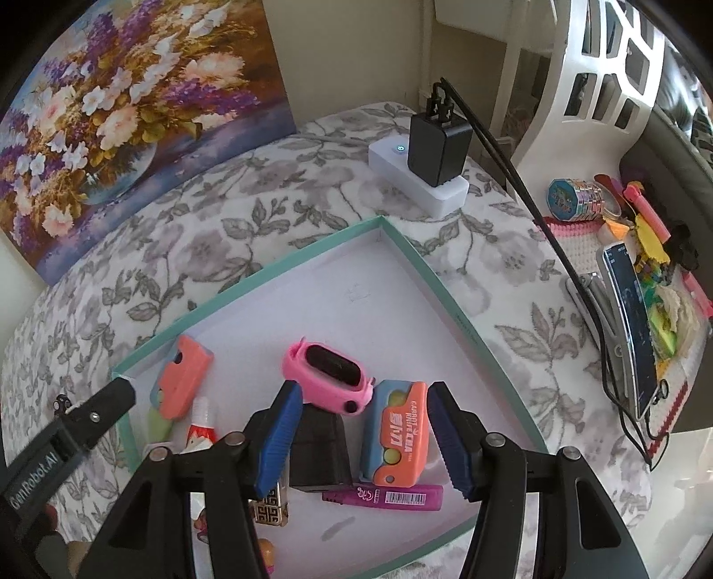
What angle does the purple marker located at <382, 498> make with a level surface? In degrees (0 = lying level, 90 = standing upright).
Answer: 1°
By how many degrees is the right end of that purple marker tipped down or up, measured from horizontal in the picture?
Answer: 3° down
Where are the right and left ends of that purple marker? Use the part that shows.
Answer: <443, 499> and <322, 492>
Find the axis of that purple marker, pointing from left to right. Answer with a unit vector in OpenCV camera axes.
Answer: x=0.99, y=0.04, z=-0.11
